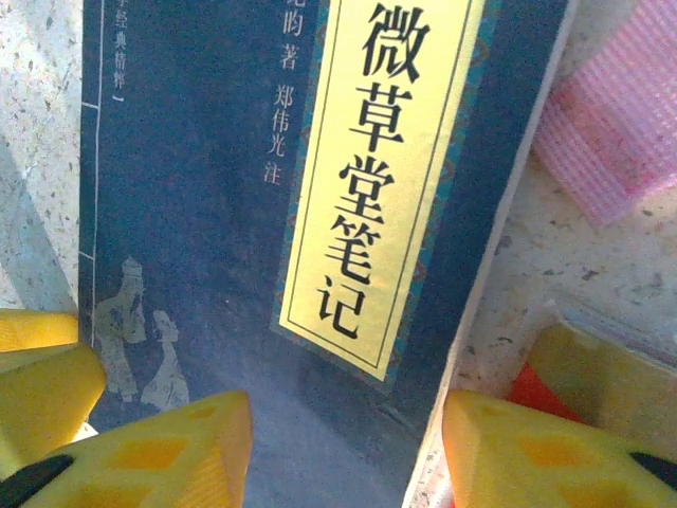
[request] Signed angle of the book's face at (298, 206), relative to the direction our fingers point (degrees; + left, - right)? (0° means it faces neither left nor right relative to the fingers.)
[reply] 31
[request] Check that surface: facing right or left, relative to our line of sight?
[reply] left
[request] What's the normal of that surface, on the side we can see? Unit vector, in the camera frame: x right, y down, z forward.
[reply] (-0.52, 0.20, -0.83)
